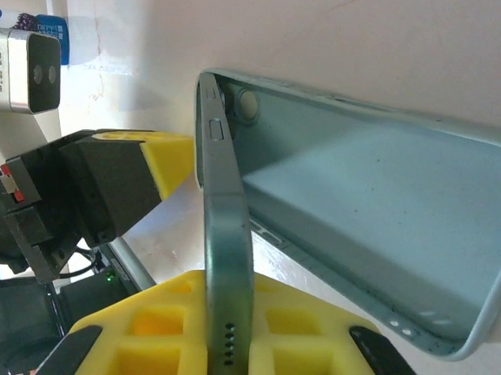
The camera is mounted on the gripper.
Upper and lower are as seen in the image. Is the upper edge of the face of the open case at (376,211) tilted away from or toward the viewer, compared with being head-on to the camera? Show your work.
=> Normal (right, down, forward): (-0.75, 0.23, -0.63)
Result: Toward the viewer
